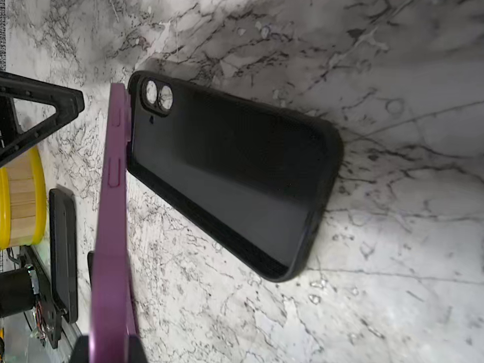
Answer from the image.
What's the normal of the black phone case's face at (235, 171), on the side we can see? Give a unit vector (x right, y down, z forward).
[-0.65, 0.11, -0.75]
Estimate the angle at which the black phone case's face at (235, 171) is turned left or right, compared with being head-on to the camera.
42° left
